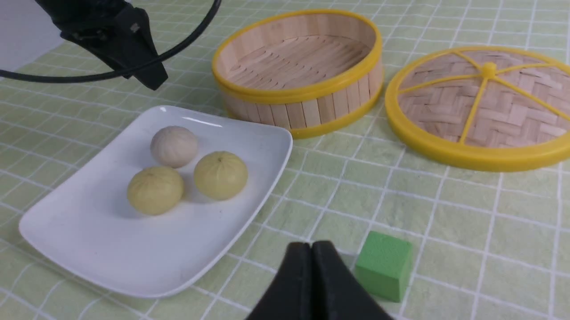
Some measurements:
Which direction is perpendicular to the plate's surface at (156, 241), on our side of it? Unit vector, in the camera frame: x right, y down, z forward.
(-0.18, -0.73, -0.66)
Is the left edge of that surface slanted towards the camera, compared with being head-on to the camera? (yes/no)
No
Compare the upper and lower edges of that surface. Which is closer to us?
The lower edge
